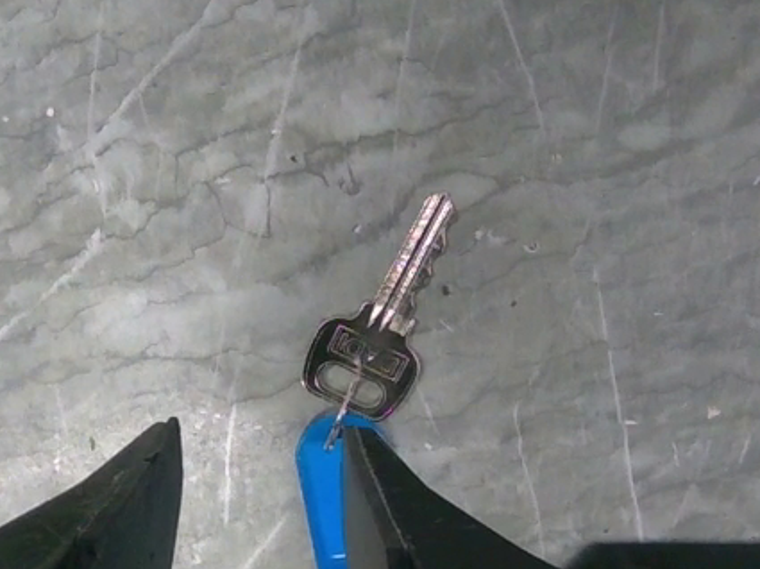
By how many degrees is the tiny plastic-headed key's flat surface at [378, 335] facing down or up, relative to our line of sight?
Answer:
14 degrees down
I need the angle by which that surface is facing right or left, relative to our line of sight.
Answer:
2 degrees left
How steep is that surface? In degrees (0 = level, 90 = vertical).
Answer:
3 degrees
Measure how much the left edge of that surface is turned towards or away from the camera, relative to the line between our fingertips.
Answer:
8 degrees away
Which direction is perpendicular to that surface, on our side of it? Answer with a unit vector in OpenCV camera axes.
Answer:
[-0.03, 0.18, -0.98]
